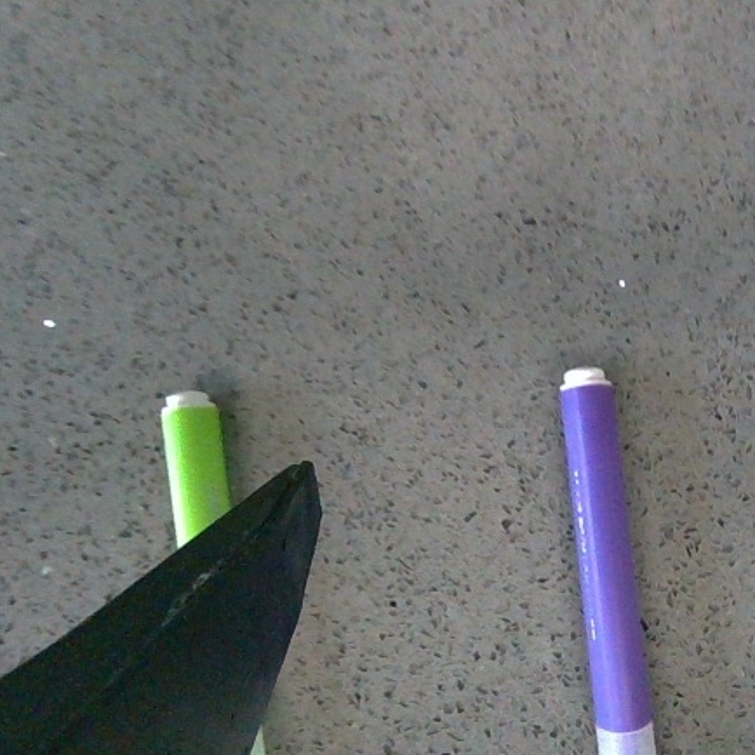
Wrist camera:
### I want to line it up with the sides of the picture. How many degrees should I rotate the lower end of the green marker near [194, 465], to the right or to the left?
turn it left by 5 deg

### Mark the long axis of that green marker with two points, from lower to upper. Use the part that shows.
[201, 541] and [188, 391]

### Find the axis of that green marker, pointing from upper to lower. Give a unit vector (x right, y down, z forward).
[0.15, 0.97, -0.21]

